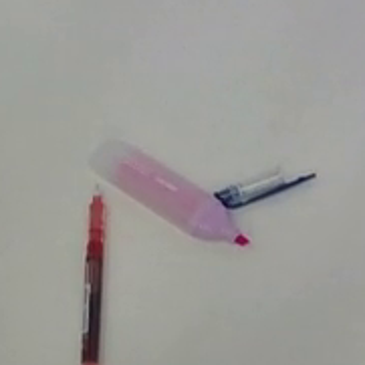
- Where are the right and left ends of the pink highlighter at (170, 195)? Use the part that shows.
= (245, 244) and (98, 147)
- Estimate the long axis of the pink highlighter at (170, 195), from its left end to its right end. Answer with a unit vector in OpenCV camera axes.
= x=0.76, y=0.52, z=-0.41
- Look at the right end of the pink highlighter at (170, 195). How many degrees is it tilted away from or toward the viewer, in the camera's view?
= toward by 24 deg
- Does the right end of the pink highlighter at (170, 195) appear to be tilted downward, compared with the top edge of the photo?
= yes
